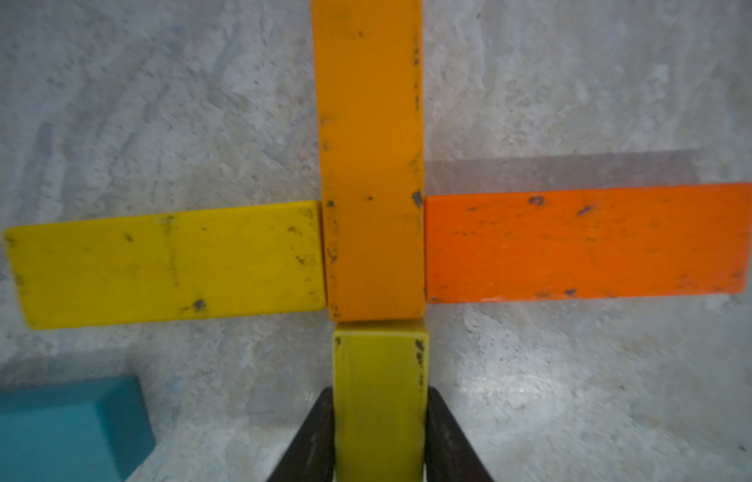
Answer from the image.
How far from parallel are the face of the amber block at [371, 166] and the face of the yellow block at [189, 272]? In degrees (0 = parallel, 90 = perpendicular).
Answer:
1°.
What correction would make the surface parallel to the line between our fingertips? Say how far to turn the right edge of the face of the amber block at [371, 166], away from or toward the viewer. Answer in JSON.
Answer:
{"turn": "away", "degrees": 1}
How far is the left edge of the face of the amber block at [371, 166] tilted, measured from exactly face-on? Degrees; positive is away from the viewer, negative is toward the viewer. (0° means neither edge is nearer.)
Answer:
3
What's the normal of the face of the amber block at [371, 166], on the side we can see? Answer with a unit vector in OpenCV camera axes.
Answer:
(-0.04, 0.14, -0.99)
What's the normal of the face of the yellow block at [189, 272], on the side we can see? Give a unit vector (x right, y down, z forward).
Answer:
(-0.04, 0.15, -0.99)
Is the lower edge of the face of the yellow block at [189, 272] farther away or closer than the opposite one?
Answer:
Farther away.
